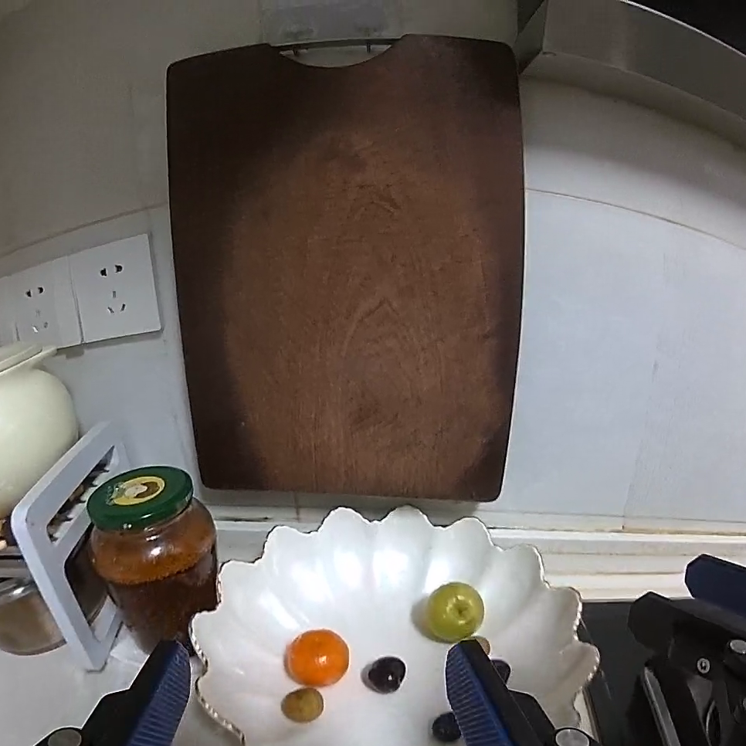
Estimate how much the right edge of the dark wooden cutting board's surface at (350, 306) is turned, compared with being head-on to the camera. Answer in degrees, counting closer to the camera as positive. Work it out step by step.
Normal (right, down, forward): x=-0.04, y=0.24, z=-0.97
Result: 5
